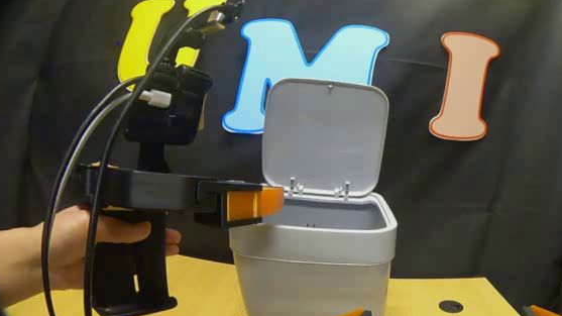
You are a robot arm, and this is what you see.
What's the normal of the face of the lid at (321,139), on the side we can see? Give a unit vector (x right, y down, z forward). [-0.20, 0.29, -0.94]
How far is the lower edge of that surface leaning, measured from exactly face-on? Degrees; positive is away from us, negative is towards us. 13
